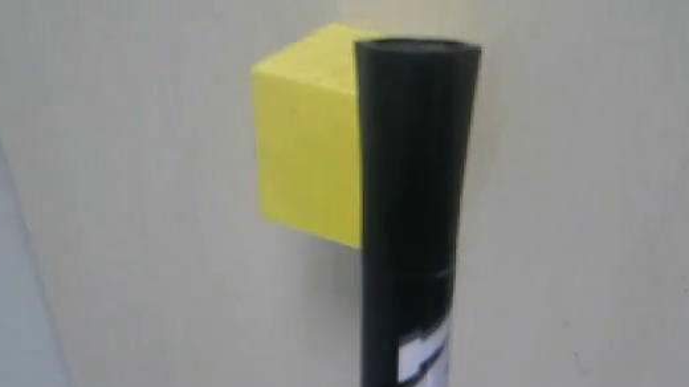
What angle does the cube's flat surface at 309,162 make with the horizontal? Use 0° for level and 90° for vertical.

2 degrees

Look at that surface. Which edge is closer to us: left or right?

The right edge

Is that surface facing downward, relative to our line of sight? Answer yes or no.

Yes

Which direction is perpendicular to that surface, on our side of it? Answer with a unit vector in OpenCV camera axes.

(-0.44, 0.48, -0.76)

